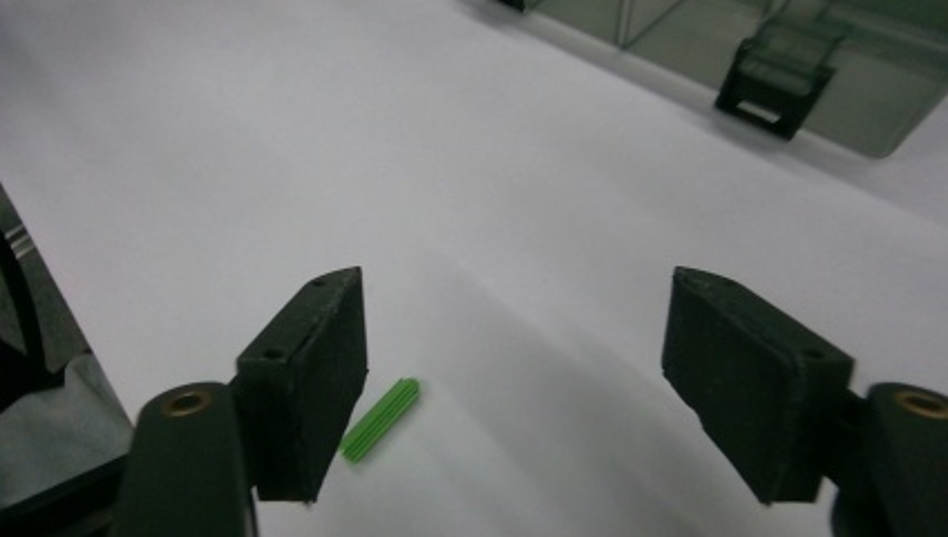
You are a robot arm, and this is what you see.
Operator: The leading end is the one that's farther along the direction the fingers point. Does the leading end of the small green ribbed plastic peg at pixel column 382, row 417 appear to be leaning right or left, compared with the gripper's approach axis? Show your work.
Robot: Ends: upper column 417, row 379; lower column 344, row 456
Axis, lower to upper (right, down, forward): x=0.67, y=-0.68, z=0.29
Fingers: x=-0.01, y=-0.31, z=0.95
Result: right
